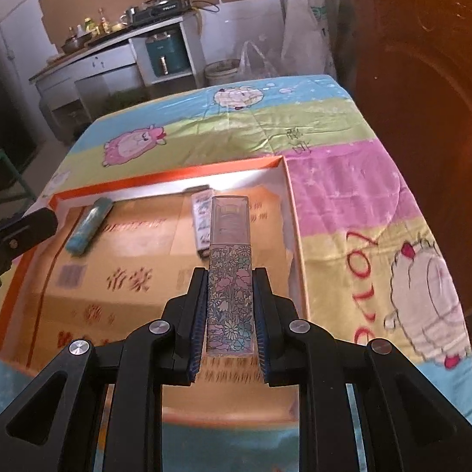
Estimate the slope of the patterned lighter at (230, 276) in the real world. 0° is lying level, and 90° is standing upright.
5°
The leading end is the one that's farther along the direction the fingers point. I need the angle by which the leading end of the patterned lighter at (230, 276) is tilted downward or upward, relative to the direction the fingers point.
upward by 38°
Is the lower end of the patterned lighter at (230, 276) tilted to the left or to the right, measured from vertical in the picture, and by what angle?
0°
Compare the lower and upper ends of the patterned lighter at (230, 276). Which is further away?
the upper end
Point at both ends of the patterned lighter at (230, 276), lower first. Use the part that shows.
(230, 355) and (230, 195)
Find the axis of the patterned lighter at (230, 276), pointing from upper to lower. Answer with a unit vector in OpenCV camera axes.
x=0.01, y=0.85, z=-0.52
